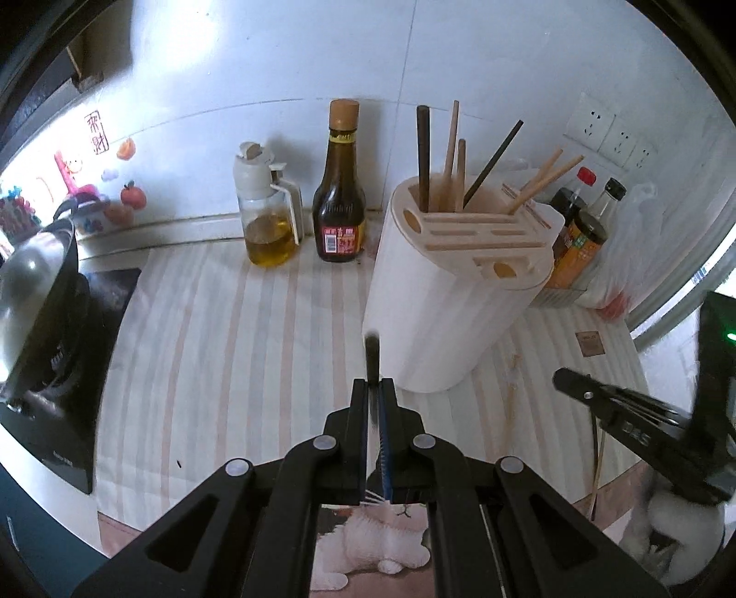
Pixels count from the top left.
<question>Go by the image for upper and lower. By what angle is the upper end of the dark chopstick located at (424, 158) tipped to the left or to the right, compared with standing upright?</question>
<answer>to the left by 11°</answer>
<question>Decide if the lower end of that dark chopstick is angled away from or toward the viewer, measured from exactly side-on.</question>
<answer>away from the viewer</answer>
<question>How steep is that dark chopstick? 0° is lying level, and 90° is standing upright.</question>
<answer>74°</answer>
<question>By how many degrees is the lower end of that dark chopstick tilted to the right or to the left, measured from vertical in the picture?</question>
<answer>to the right by 1°</answer>
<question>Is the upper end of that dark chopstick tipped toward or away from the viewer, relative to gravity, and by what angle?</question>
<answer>toward the viewer by 11°</answer>
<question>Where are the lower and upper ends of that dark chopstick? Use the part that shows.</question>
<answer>(423, 212) and (423, 105)</answer>
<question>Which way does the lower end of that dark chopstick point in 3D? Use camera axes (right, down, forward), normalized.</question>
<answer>(0.14, 0.45, 0.88)</answer>
